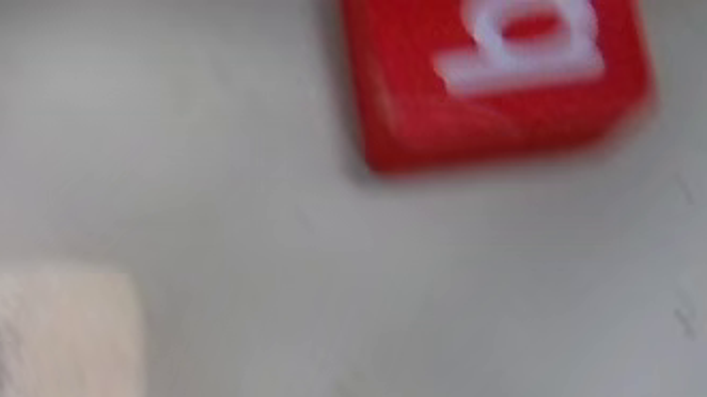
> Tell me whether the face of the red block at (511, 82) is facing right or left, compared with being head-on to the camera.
Right
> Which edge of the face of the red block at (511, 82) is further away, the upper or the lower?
Upper
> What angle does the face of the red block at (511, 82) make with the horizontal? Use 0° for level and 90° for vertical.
3°
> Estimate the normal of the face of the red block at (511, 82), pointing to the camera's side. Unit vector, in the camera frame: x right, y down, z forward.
(0.20, -0.45, -0.87)
